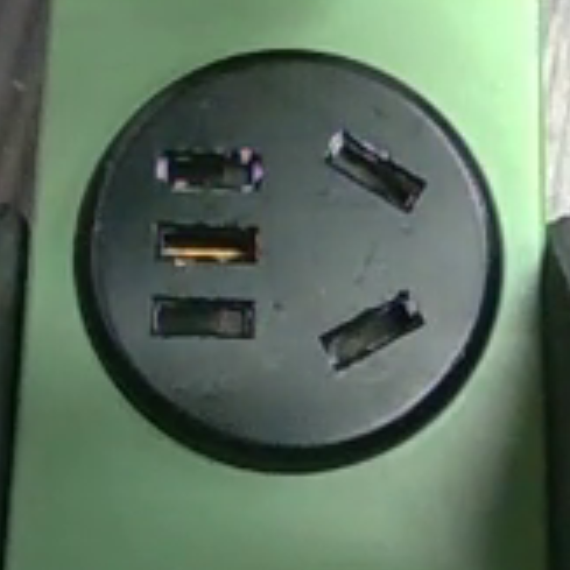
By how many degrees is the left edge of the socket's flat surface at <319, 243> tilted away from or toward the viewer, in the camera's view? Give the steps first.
Normal (right, down, forward): (0.09, -0.19, -0.98)
Result: Toward by 6 degrees
